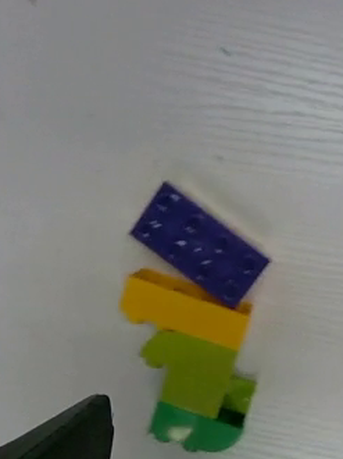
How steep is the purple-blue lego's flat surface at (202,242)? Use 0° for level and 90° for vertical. 3°.
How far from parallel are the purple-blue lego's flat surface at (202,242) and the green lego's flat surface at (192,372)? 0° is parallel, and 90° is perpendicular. 3°.
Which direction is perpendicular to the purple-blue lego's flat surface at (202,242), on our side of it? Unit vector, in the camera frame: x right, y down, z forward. [-0.15, 0.03, -0.99]
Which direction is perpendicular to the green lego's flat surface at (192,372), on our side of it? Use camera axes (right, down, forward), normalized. [-0.18, 0.06, -0.98]
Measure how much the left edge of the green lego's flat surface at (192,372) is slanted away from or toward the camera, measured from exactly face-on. Away by 9°.
